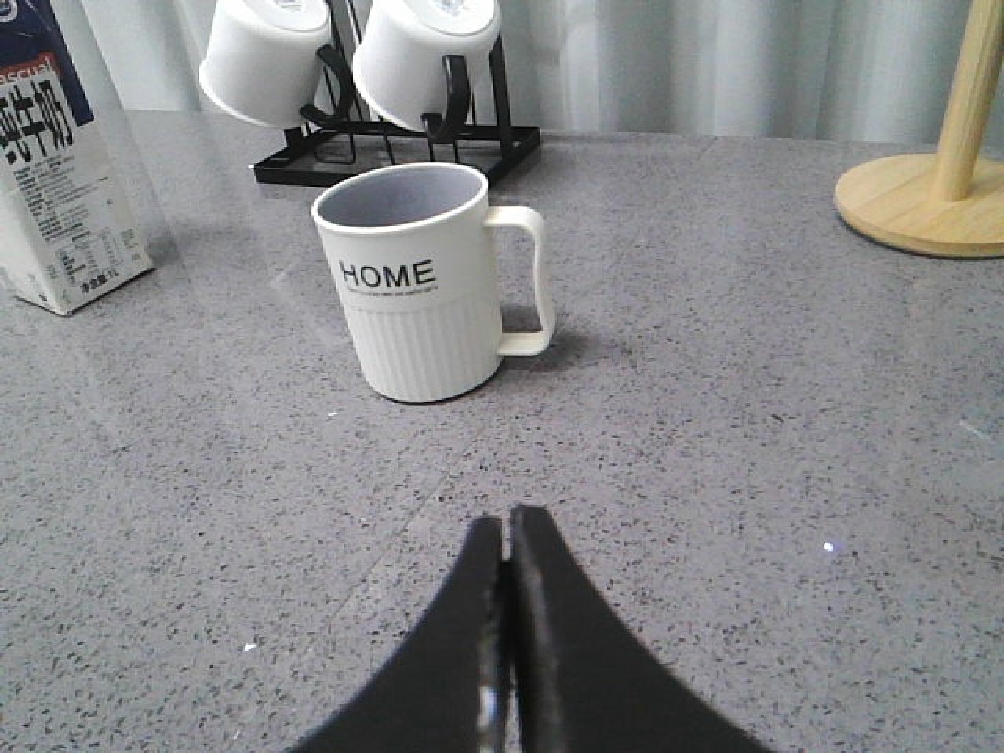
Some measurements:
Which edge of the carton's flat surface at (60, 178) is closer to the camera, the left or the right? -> left
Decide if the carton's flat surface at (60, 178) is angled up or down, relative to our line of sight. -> down
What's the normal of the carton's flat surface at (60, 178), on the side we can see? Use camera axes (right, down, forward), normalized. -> (0.81, 0.34, -0.48)
